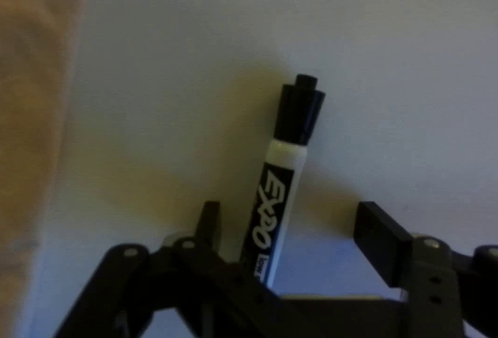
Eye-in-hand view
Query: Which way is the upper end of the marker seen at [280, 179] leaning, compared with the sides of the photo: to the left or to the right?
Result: right
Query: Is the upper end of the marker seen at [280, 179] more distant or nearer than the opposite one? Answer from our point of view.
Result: nearer
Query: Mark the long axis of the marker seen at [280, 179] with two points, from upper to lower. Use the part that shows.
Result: [307, 75] and [253, 282]
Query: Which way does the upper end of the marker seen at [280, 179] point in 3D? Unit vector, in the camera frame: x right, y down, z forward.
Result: x=0.23, y=-0.96, z=-0.15
